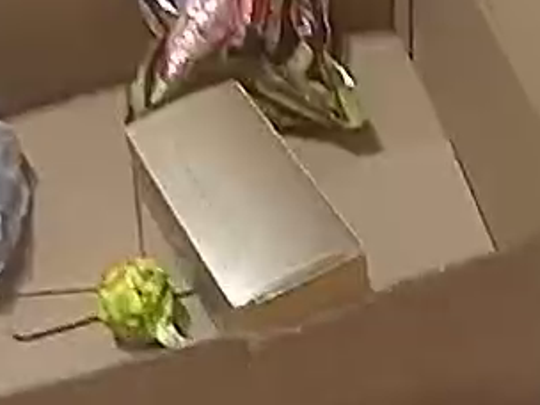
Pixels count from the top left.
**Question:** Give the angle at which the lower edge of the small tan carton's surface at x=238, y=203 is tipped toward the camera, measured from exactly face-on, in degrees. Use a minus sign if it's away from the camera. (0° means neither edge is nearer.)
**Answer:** 45

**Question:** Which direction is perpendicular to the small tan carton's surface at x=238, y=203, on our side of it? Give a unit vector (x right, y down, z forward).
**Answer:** [-0.11, -0.71, -0.70]

